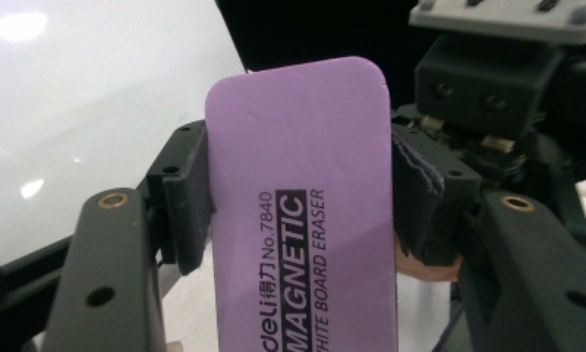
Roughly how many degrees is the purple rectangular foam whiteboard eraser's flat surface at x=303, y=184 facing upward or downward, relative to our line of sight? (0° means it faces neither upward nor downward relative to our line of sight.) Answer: downward by 7 deg
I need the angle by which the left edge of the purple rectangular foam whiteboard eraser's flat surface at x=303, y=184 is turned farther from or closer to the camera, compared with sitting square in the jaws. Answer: farther from the camera by 16 deg
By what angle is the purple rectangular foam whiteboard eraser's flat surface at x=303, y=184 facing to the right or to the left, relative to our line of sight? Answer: to the left by 11 deg
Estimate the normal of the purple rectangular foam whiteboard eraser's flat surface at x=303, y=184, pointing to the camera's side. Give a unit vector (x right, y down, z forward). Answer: [-0.23, 0.10, -0.97]
